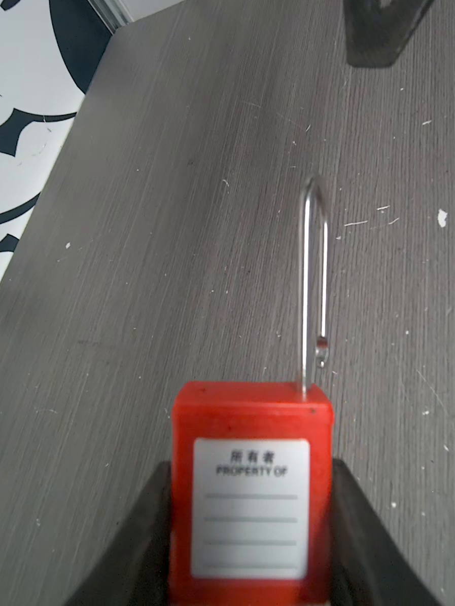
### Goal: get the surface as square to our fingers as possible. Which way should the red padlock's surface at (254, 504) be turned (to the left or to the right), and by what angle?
0°.

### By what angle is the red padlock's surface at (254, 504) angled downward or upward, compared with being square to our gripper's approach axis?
31° upward.

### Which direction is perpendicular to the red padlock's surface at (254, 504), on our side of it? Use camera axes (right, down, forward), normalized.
(-0.06, -0.04, -1.00)

